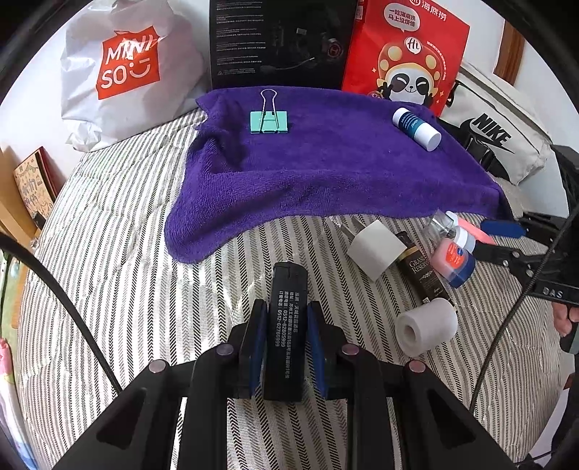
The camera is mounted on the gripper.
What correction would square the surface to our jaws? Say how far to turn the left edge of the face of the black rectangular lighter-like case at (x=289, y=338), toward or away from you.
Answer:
turn it 8 deg away from me
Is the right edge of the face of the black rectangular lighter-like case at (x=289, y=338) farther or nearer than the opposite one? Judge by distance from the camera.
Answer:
farther
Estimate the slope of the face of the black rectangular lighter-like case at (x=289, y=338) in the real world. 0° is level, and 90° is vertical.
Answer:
6 deg
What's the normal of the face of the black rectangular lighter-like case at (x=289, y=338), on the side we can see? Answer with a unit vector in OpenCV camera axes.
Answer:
x=0.17, y=-0.54, z=-0.82
